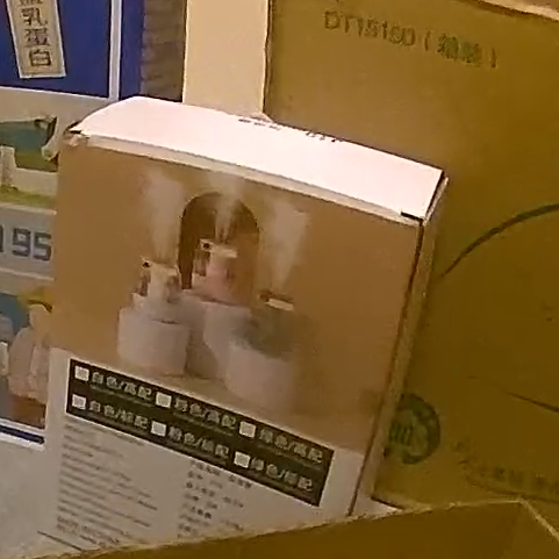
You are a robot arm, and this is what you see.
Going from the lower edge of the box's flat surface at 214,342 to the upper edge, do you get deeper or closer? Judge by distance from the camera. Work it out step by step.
Normal (right, down, forward): x=-0.25, y=0.25, z=-0.94
Result: Closer
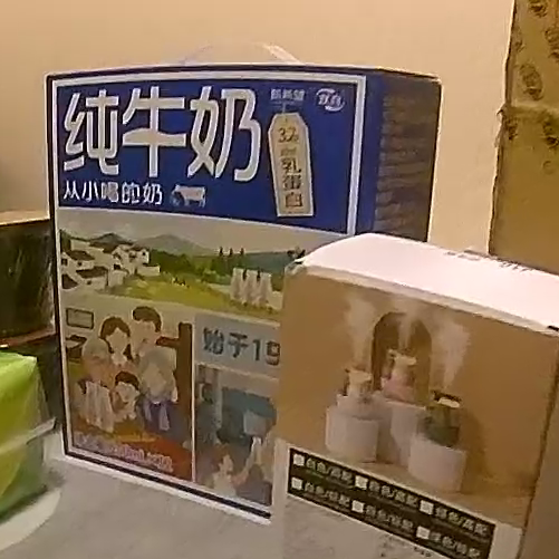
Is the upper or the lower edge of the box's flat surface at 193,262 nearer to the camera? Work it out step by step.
Normal (right, down, forward): x=-0.51, y=0.15, z=-0.85
Result: The upper edge
